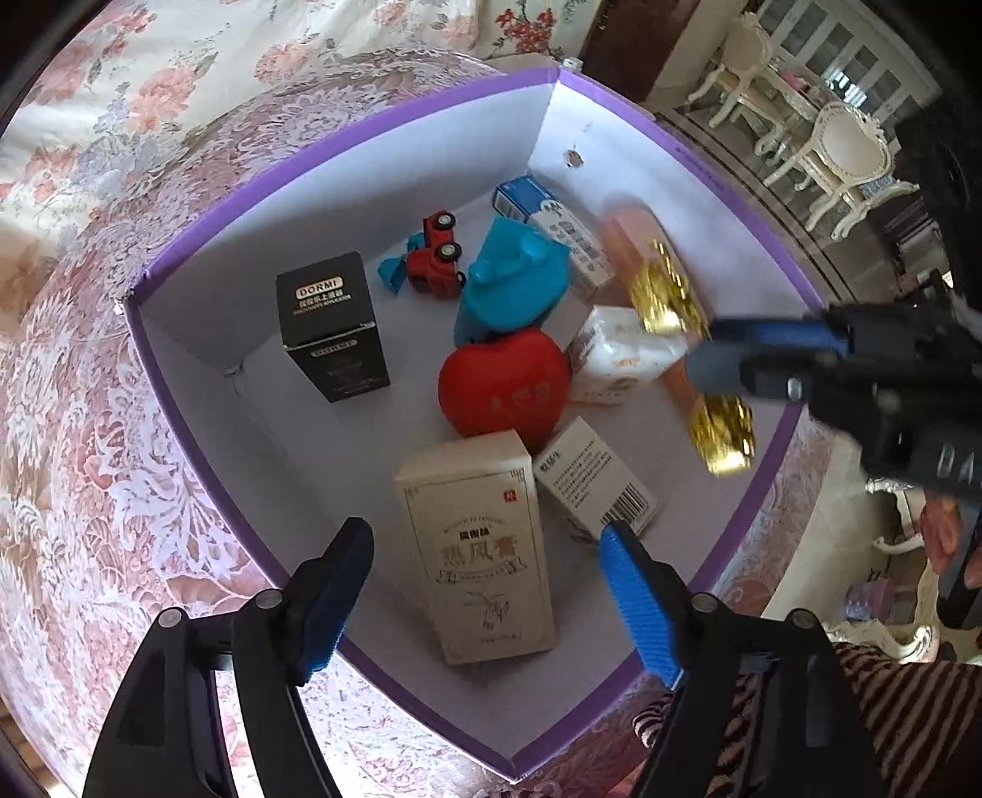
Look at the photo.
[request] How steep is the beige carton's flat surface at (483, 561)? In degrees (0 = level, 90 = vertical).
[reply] 22°
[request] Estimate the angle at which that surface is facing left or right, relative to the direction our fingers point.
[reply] 2° right
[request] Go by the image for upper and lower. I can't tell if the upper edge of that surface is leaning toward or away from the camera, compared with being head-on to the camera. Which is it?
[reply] toward
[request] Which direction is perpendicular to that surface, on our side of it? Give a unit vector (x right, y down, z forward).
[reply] x=0.07, y=0.08, z=-0.99
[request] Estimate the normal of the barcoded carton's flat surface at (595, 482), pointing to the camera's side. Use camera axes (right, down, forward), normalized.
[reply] x=0.20, y=-0.30, z=-0.93
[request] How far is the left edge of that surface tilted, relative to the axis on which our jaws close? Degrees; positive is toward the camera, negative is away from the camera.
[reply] 10
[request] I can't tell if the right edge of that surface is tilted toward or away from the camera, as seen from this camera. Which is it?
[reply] away
